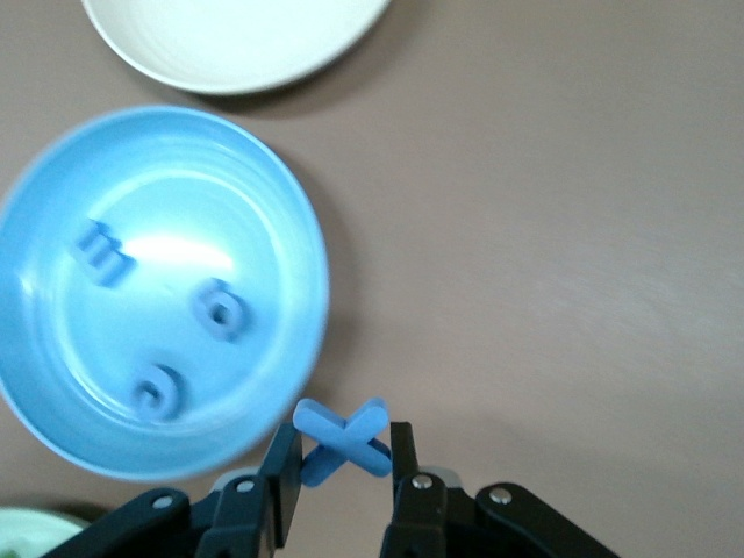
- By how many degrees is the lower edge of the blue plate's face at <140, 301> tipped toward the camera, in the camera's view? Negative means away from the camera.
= 2
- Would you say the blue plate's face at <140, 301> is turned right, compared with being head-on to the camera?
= no
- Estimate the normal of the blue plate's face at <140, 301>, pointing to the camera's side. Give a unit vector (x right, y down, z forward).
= x=-0.13, y=-0.07, z=-0.99
